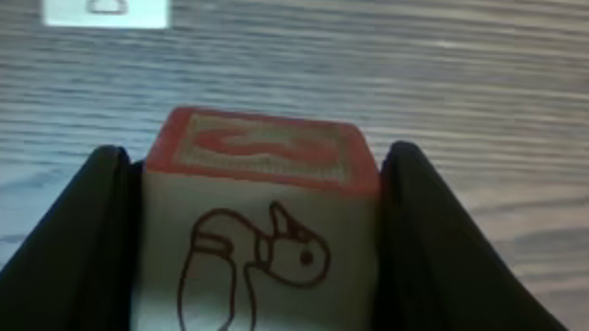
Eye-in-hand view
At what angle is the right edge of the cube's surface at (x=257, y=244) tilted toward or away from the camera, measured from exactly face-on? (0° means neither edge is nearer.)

1° away

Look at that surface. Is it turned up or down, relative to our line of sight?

down

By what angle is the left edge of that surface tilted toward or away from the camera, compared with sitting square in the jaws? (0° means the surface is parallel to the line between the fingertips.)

1° away

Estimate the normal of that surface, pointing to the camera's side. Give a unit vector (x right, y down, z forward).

(0.07, 0.21, -0.97)

